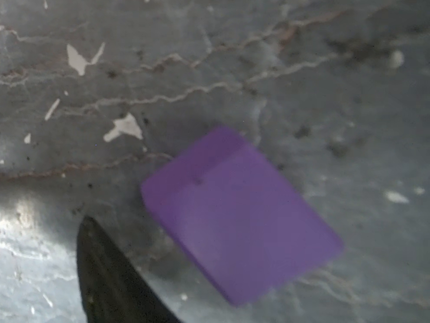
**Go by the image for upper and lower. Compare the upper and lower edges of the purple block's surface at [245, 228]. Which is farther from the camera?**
lower

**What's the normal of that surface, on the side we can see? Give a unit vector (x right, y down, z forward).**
x=0.31, y=0.37, z=-0.88

